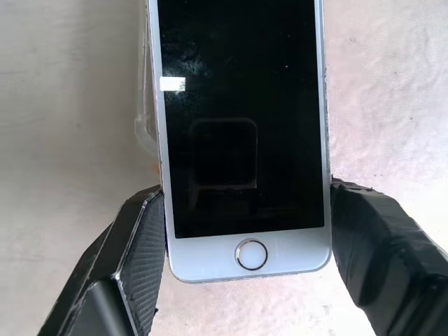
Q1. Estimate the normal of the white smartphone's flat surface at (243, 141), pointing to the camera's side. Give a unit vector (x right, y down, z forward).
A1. x=0.04, y=0.06, z=-1.00

